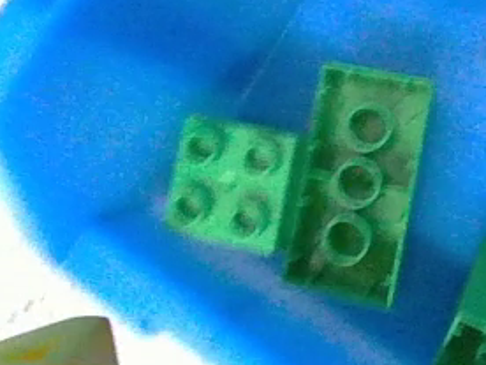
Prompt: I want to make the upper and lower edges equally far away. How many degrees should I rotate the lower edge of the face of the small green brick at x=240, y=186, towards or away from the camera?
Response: turn it towards the camera by 1 deg

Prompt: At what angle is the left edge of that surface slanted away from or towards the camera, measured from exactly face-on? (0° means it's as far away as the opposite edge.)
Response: away by 15 deg

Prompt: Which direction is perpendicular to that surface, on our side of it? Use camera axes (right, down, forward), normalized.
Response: [-0.25, 0.01, -0.97]

